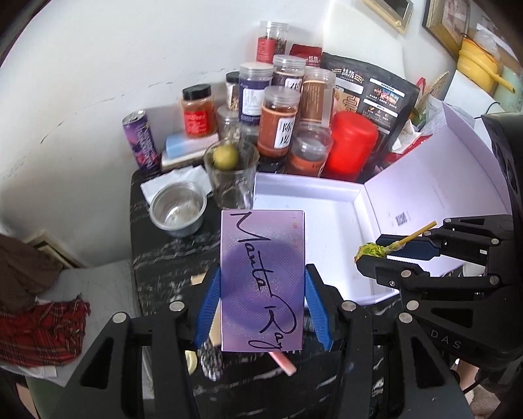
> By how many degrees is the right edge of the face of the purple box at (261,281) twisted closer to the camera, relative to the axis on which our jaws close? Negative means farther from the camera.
-1
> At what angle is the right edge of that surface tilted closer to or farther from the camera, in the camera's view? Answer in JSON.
{"direction": "farther", "degrees": 2}
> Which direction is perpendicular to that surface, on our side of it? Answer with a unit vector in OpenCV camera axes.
(0.03, -0.23, -0.97)
